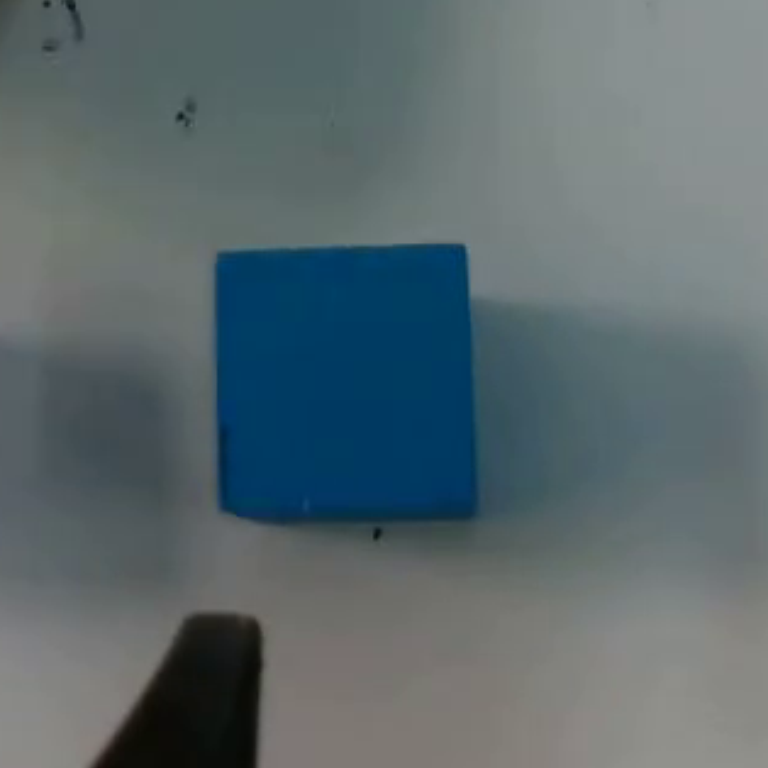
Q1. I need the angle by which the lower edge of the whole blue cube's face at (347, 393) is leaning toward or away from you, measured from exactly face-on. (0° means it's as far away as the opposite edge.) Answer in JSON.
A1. {"direction": "toward", "degrees": 9}

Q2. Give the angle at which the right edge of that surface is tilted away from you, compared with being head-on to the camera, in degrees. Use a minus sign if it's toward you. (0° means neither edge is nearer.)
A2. -4

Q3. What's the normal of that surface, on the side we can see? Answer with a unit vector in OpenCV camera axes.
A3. (-0.05, -0.17, -0.98)

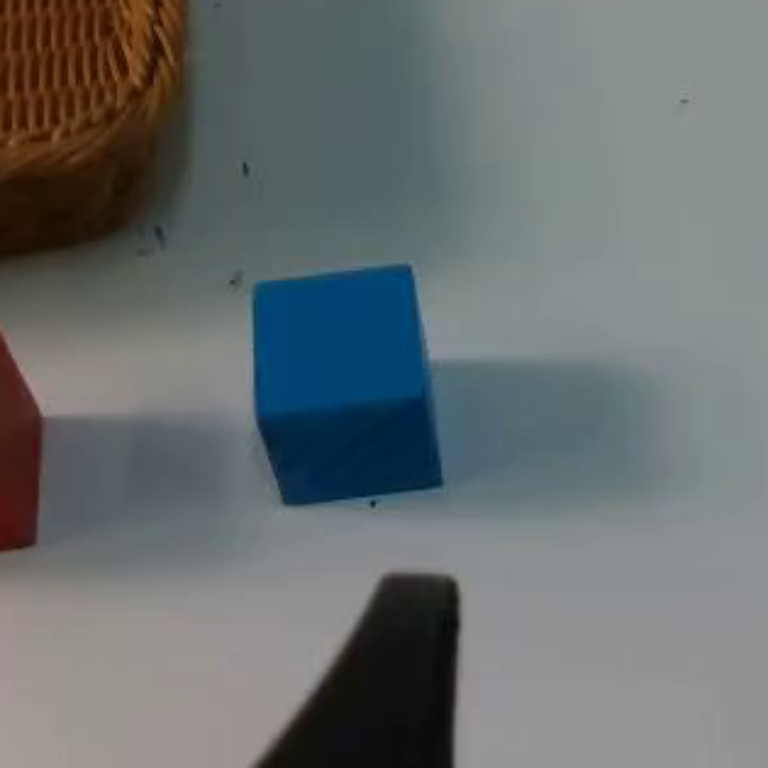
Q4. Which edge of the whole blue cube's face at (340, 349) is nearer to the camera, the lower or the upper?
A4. the lower edge

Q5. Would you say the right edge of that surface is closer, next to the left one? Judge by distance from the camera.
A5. yes

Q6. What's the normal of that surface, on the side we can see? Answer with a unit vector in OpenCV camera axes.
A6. (-0.12, -0.59, -0.80)

